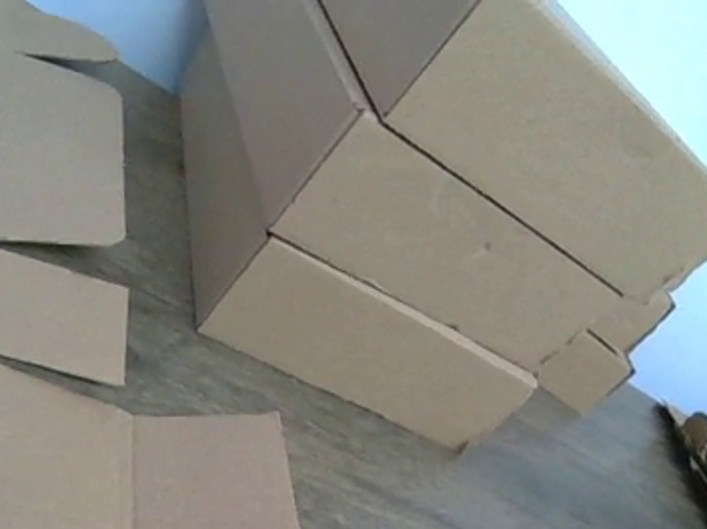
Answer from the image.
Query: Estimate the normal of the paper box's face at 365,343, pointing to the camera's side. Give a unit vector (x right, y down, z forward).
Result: [0.17, 0.59, -0.79]
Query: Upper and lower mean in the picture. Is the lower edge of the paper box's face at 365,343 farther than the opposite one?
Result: Yes
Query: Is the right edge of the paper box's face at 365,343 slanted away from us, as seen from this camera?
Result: Yes
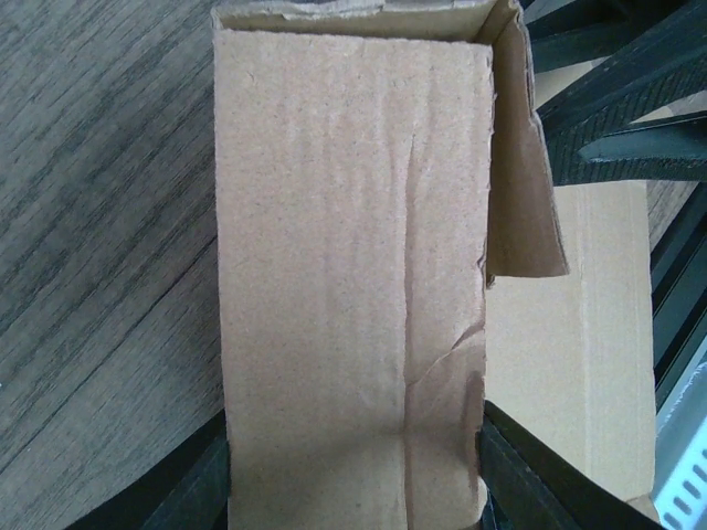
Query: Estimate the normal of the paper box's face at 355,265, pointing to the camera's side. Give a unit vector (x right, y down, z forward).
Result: [0.13, 0.03, -0.99]
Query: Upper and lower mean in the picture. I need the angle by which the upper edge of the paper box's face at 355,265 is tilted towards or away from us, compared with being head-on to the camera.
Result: Towards by 2 deg
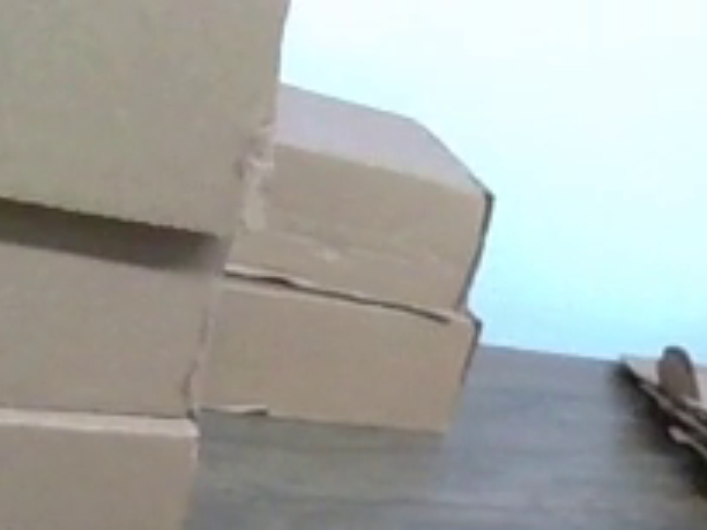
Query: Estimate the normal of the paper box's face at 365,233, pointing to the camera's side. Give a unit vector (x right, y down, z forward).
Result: [0.33, 0.26, -0.91]
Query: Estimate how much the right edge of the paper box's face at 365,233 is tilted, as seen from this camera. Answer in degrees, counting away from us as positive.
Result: 20
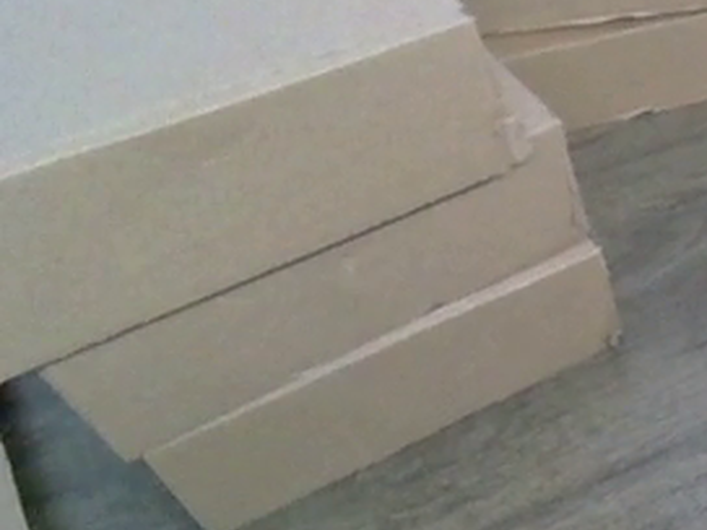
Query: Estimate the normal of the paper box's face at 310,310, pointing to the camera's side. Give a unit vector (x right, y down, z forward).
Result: [0.37, 0.63, -0.68]
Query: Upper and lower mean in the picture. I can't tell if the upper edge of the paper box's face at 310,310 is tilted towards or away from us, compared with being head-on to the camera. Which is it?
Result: Towards
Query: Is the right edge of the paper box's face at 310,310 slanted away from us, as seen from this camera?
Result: Yes
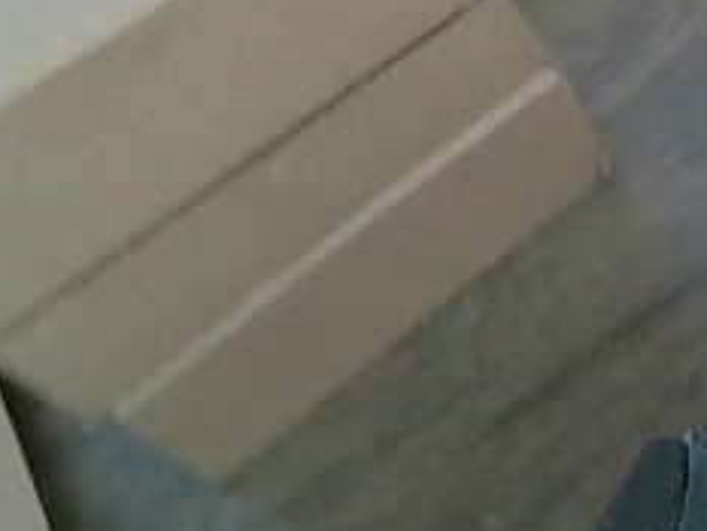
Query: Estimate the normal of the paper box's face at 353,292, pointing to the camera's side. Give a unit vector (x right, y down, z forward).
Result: [0.43, 0.62, -0.65]
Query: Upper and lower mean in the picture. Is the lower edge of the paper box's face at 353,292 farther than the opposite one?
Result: Yes
